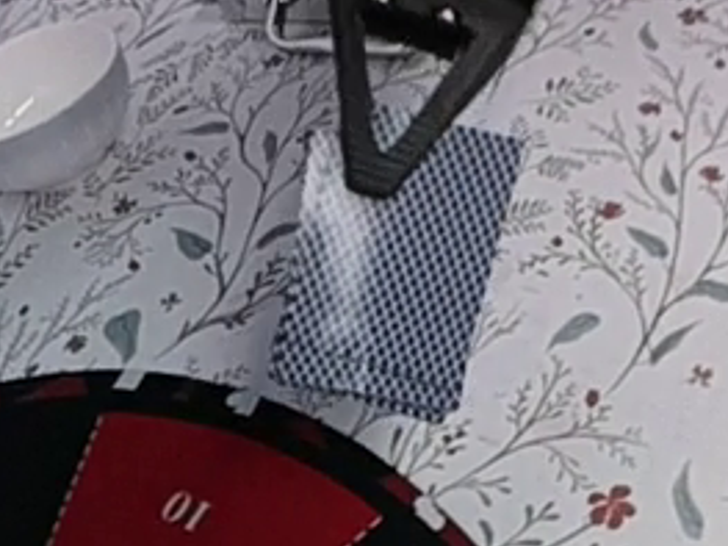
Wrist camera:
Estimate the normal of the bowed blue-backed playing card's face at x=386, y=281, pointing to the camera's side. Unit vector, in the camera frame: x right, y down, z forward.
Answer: x=-0.16, y=-0.11, z=-0.98
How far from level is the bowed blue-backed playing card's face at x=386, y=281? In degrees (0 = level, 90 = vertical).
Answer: 38 degrees
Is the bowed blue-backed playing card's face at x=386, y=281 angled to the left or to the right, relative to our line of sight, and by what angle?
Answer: to the left by 8 degrees
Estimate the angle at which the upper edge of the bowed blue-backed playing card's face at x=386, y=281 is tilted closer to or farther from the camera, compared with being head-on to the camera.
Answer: farther from the camera by 6 degrees
